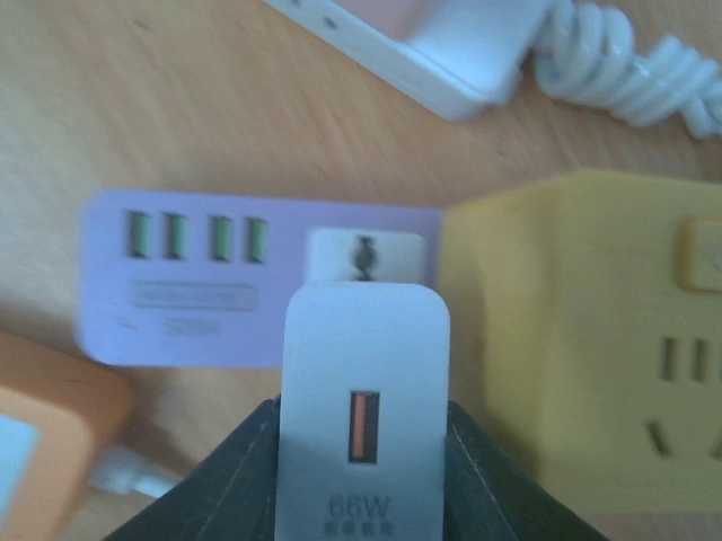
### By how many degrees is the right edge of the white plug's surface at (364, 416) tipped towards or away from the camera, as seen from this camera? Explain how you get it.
Normal (right, down, forward): x=0.03, y=-0.09, z=-1.00
Result: 2 degrees away from the camera

